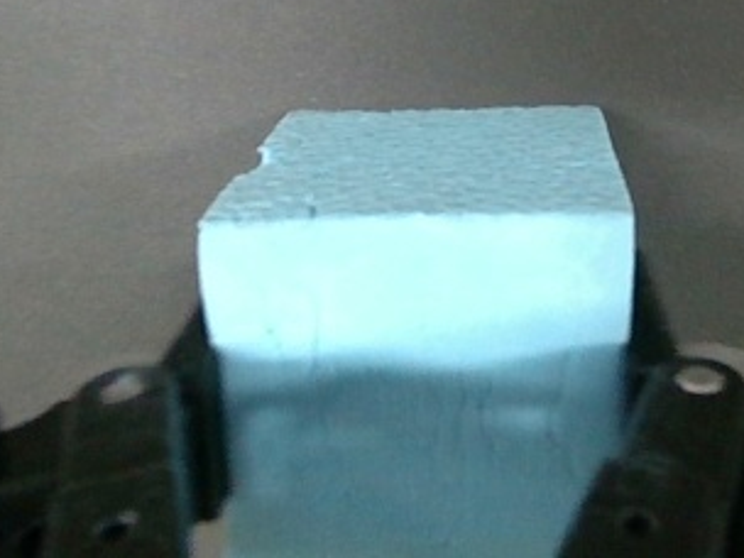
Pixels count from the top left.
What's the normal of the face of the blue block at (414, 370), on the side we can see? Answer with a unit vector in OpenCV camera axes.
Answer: [-0.12, 0.43, -0.90]
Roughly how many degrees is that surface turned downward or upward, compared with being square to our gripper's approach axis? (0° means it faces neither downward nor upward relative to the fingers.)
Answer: 3° downward.
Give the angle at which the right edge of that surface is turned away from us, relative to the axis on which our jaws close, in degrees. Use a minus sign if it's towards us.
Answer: 0
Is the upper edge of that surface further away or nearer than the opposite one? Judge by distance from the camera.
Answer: Nearer.
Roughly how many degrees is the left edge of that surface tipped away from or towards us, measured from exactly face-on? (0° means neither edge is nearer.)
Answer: 5° away from us.
